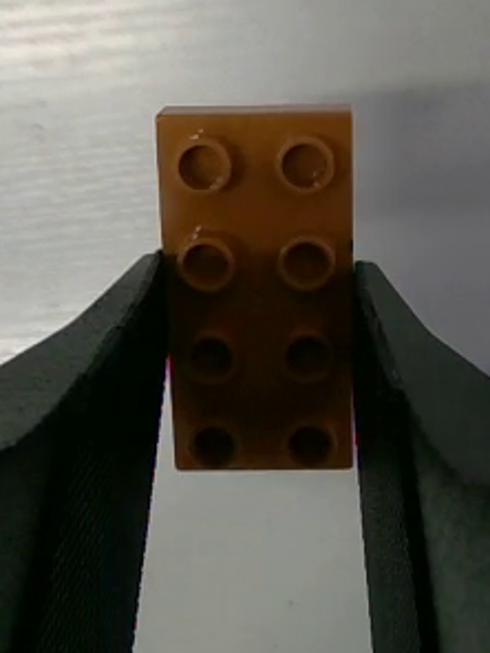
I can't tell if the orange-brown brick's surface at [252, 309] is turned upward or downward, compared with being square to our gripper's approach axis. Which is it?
Upward.
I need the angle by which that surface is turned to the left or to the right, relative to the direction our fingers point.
5 degrees to the left.
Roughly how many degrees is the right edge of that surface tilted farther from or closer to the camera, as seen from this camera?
8 degrees closer to the camera.
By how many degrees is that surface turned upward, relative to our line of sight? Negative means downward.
-19
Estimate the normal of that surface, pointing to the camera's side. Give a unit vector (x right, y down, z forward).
[-0.13, 0.33, -0.93]
